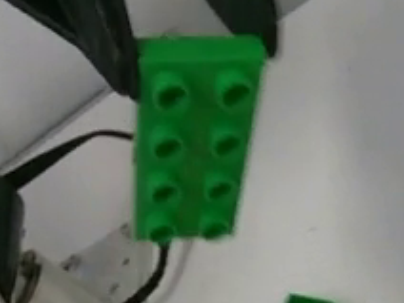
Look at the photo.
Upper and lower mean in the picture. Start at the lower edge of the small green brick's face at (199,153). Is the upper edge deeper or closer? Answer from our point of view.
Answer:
Closer.
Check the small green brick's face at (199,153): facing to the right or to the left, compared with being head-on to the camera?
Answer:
Right.
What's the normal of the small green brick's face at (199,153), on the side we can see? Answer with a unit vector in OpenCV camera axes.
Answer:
[0.18, 0.51, -0.84]
